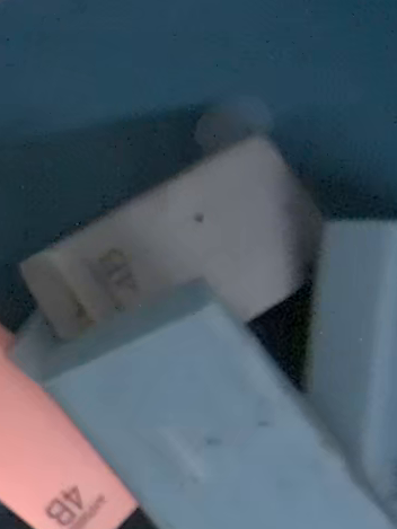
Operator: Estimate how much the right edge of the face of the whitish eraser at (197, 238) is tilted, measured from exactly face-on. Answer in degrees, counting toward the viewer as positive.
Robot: -36
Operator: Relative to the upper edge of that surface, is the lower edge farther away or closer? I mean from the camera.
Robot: Closer.
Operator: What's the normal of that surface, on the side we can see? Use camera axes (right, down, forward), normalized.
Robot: [0.57, -0.20, -0.80]
